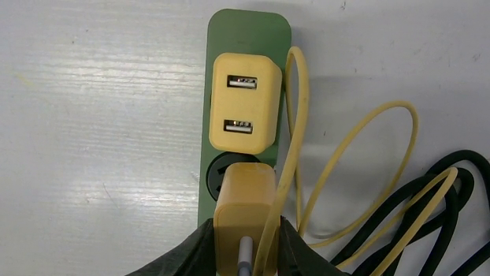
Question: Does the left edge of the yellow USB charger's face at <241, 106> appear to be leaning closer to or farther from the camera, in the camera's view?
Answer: farther from the camera

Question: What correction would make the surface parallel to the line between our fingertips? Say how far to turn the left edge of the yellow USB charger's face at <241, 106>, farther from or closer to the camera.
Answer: turn it closer to the camera by 7 degrees

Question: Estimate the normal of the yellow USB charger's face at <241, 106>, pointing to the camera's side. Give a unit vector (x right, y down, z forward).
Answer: x=-0.18, y=0.09, z=-0.98

